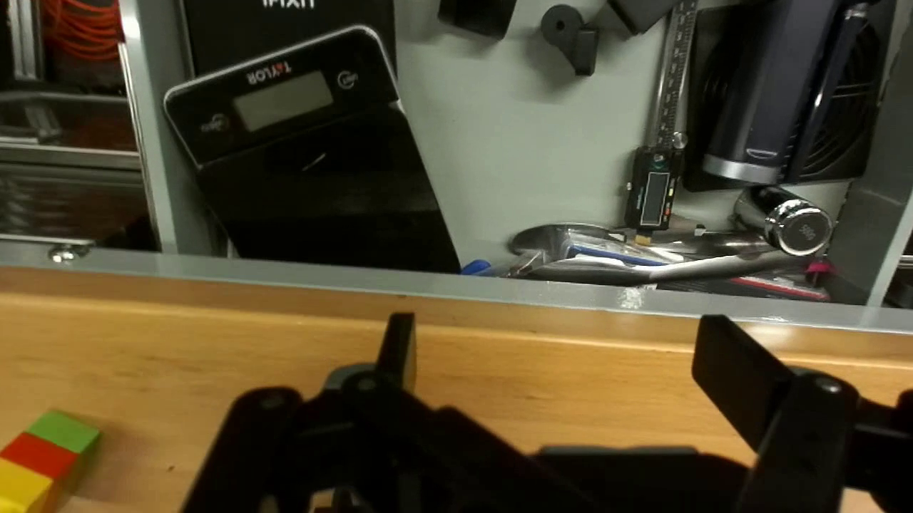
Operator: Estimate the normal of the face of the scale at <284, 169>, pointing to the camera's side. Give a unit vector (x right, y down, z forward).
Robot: (0.09, 0.41, -0.91)
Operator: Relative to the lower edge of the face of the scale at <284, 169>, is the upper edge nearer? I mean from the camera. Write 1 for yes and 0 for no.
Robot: 1
